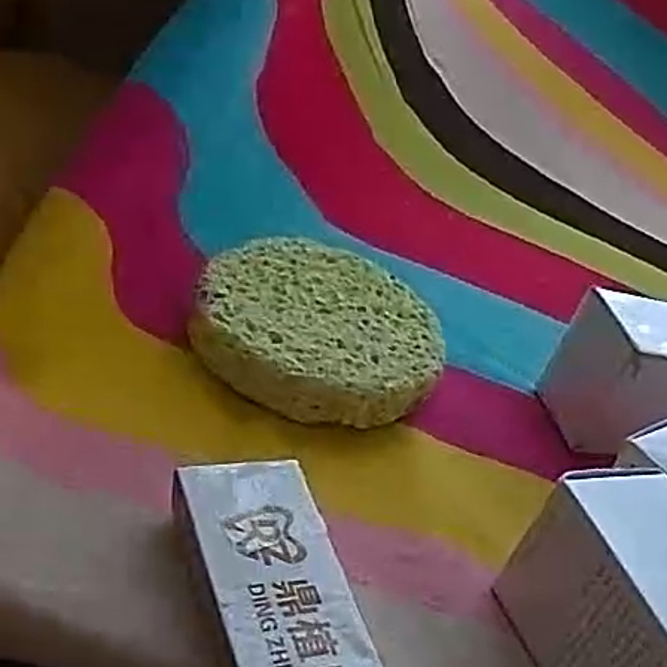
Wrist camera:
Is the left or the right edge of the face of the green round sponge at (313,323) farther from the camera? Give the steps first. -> Normal (right, down, forward): [0.31, -0.79, -0.53]
Result: The right edge
